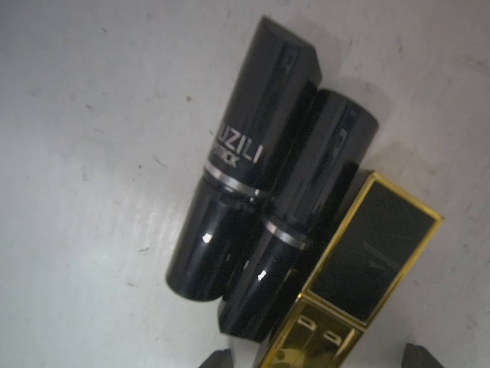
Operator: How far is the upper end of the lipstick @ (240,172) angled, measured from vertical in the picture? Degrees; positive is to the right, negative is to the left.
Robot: 22
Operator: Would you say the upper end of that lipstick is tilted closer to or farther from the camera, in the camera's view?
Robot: Closer.
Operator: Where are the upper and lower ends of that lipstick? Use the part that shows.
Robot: (296,34) and (189,298)
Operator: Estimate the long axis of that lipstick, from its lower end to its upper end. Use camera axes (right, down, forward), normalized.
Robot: x=0.40, y=-0.90, z=-0.19
